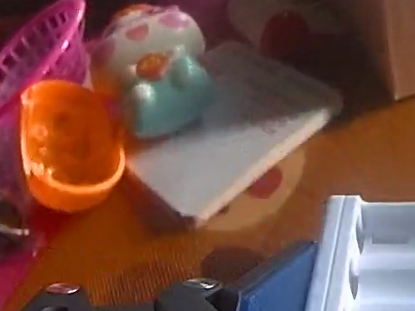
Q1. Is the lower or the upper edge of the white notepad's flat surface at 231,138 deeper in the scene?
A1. the upper edge

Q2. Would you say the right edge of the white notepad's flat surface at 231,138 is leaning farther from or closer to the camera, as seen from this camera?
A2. closer to the camera

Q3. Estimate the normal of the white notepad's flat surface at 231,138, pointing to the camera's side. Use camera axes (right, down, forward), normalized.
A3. (-0.28, -0.70, -0.66)

